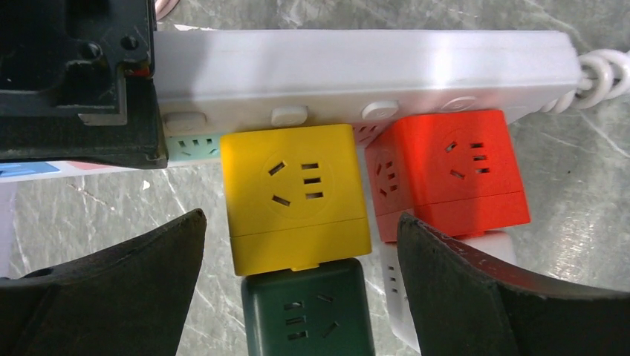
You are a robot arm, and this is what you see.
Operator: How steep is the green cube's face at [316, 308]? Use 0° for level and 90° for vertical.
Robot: 35°
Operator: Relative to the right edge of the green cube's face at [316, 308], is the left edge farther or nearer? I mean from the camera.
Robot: nearer
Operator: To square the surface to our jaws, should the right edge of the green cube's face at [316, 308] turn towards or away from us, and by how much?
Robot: turn it 10° towards us
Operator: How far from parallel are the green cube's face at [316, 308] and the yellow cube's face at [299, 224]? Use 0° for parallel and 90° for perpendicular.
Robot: 3°
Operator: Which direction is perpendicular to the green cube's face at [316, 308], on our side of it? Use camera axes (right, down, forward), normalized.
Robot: [0.17, -0.12, -0.98]
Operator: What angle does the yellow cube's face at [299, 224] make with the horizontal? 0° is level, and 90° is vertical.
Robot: 35°
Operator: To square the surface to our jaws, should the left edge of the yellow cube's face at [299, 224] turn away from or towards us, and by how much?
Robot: turn it 9° away from us
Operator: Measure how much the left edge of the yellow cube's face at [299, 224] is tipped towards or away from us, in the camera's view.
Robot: 7° towards
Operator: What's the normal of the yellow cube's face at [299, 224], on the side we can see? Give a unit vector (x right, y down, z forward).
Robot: [0.16, -0.18, -0.97]
